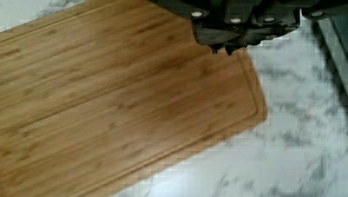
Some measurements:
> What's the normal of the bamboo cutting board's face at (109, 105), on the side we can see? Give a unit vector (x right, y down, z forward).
[0.04, -0.24, -0.97]
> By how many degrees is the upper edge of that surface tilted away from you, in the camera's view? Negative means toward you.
12
